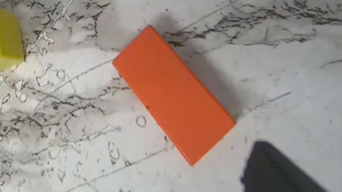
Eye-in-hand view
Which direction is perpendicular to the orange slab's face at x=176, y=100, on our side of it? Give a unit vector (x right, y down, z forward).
x=-0.18, y=-0.02, z=-0.98
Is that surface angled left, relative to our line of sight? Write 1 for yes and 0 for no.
1
